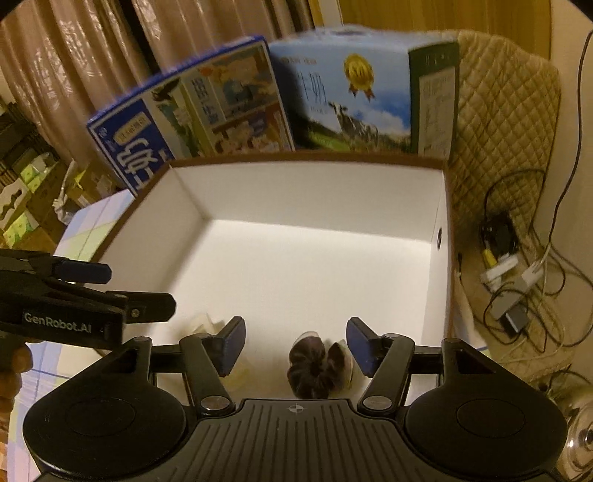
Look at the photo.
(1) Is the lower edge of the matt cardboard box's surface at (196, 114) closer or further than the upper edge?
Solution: further
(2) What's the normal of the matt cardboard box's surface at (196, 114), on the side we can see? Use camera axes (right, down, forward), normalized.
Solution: [0.38, 0.66, -0.65]
